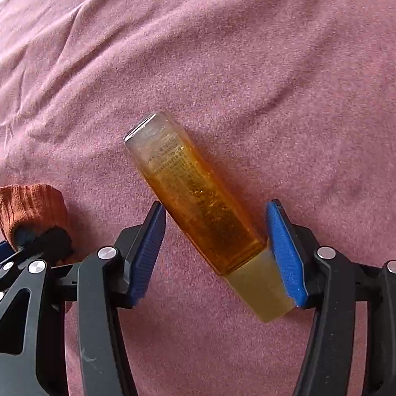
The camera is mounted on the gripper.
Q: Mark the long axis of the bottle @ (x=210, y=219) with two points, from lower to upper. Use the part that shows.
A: (x=285, y=313) and (x=142, y=119)
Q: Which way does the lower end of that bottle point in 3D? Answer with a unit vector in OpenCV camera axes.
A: (0.58, 0.81, -0.08)
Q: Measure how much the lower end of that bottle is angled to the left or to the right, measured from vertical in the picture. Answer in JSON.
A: {"direction": "right", "degrees": 36}
